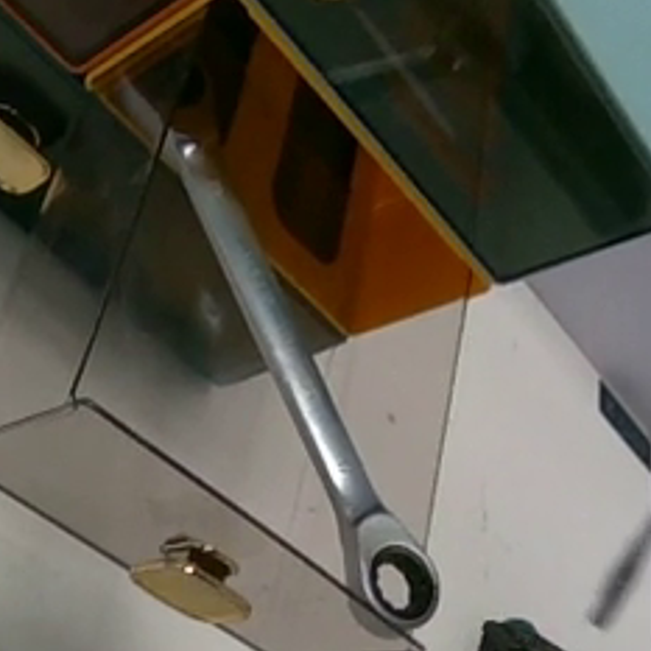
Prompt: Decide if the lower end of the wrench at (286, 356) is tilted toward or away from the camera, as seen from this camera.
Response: Toward

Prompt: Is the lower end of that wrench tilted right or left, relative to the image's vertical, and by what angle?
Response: Right by 26°

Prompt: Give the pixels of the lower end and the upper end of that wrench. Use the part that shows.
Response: (415, 626) and (148, 71)

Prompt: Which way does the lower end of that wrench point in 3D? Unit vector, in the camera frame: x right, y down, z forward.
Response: (0.43, 0.86, -0.27)

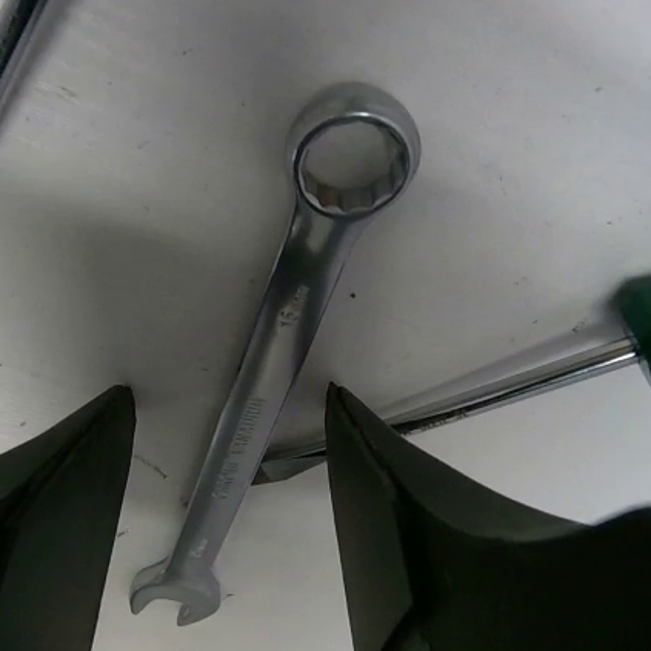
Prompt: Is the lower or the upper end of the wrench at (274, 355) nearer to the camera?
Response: Upper

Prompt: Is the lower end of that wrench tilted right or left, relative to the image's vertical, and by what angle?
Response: Left by 22°

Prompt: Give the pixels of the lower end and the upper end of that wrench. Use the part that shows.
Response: (165, 626) and (381, 89)

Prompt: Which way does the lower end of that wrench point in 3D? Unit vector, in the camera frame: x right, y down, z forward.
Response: (-0.34, 0.75, 0.57)

